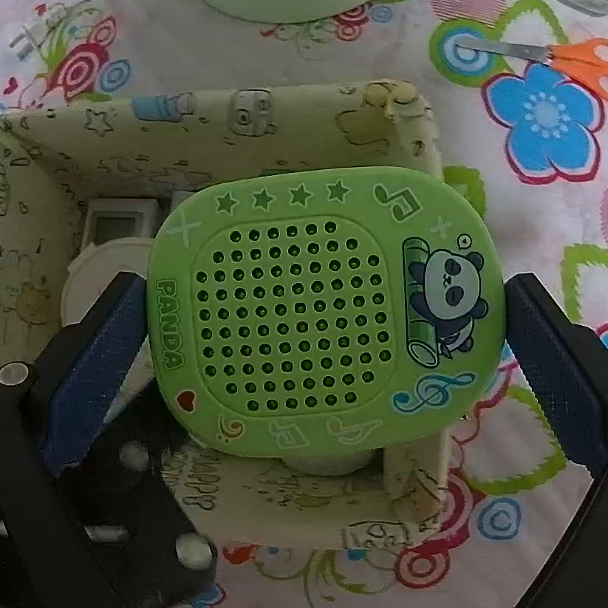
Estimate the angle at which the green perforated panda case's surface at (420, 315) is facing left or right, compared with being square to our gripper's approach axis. 0 deg
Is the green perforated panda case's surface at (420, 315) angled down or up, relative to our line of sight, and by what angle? down by 3 deg
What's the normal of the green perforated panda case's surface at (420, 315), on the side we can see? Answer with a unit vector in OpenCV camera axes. x=-0.05, y=0.03, z=-1.00
